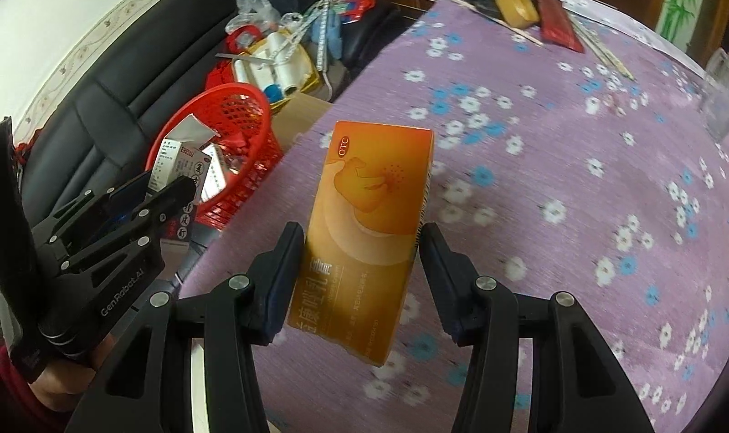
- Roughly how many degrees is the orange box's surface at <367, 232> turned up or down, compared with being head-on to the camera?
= Up by 7°
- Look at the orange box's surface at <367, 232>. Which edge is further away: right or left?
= The left edge
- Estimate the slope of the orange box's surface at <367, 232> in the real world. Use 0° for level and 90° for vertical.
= 13°
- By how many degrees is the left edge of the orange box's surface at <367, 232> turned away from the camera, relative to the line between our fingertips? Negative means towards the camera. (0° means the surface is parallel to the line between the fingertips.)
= 15
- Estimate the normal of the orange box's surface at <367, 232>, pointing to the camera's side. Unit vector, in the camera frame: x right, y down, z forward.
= (-0.24, -0.17, -0.96)
